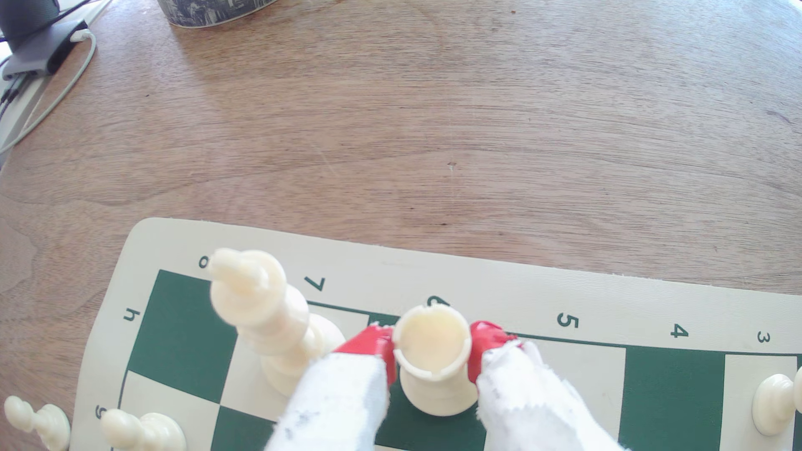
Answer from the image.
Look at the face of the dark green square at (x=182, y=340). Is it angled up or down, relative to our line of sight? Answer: Up
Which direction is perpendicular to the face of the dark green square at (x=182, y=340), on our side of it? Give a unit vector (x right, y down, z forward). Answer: (-0.07, -0.52, -0.85)
